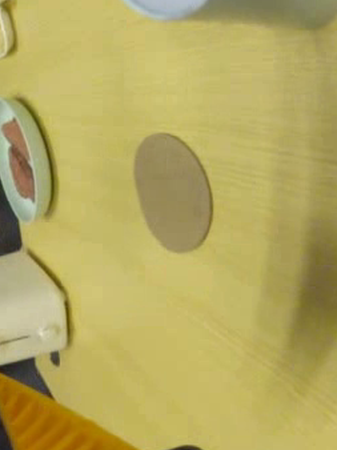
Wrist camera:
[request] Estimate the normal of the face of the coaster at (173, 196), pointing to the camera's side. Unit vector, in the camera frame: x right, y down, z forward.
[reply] x=-0.84, y=0.19, z=-0.51
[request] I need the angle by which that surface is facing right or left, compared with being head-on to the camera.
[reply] Left by 57°.
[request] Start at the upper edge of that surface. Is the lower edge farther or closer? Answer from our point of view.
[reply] Farther.
